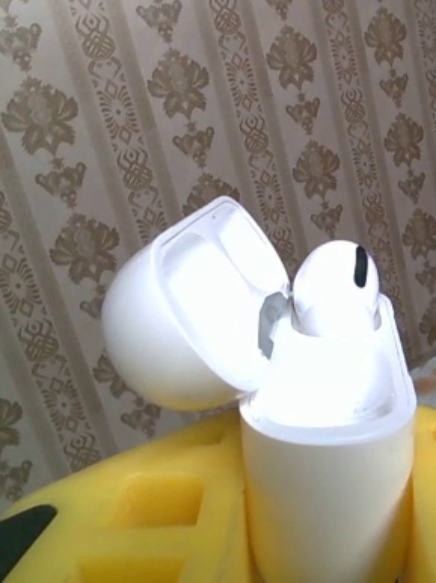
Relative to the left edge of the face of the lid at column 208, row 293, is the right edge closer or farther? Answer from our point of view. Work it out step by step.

Normal (right, down, forward): (0.78, -0.54, -0.33)
Result: Farther.

